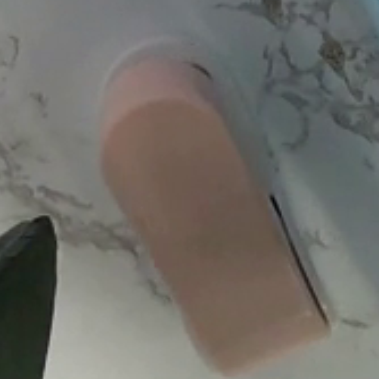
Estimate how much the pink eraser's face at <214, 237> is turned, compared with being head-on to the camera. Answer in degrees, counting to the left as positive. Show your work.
Normal (right, down, forward): [0.08, 0.41, -0.91]
Result: -7

